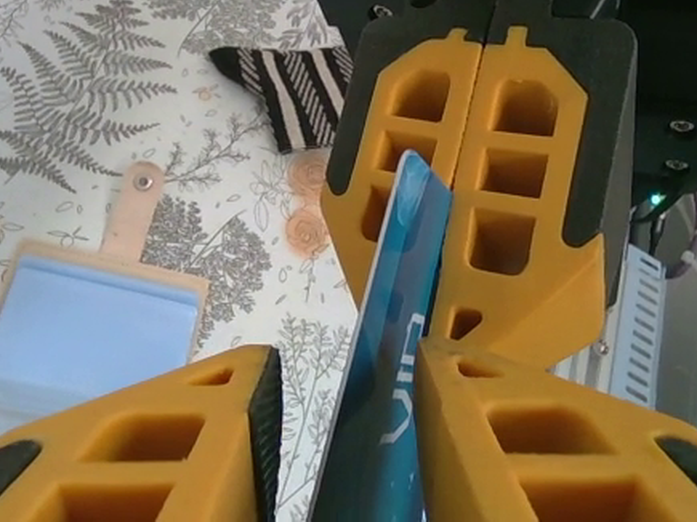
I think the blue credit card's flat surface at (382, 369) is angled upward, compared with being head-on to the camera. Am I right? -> no
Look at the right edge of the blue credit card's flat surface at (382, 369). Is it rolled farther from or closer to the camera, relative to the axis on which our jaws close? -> farther
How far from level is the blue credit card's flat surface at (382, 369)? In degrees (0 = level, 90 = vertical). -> 49 degrees
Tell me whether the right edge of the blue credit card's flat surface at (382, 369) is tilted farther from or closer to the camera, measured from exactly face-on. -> farther
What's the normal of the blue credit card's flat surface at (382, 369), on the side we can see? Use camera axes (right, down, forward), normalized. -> (0.88, 0.17, -0.45)
